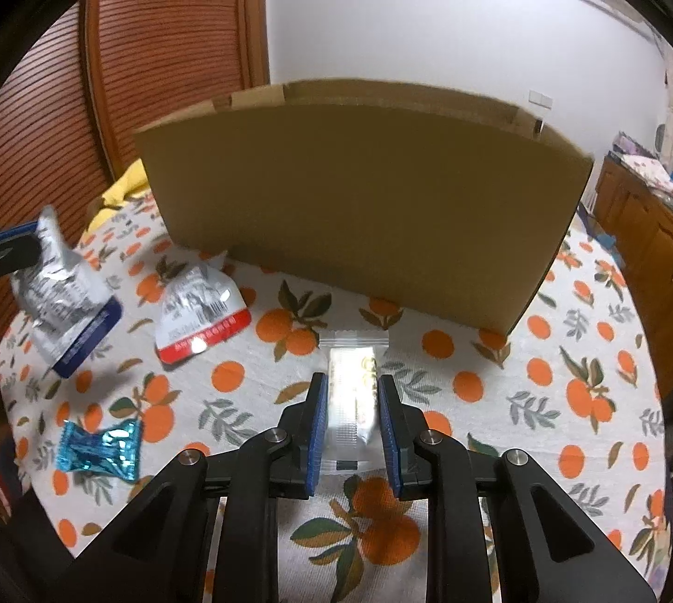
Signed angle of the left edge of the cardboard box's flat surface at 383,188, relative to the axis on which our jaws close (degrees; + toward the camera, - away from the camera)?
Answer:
-22
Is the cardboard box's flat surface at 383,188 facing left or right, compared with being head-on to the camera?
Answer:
left
